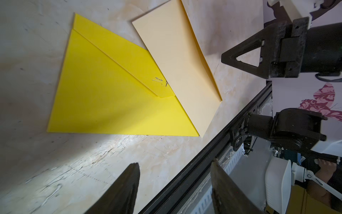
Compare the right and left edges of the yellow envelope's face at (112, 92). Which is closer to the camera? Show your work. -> Normal (right, down, forward): x=0.62, y=0.09, z=-0.78
Result: The left edge.
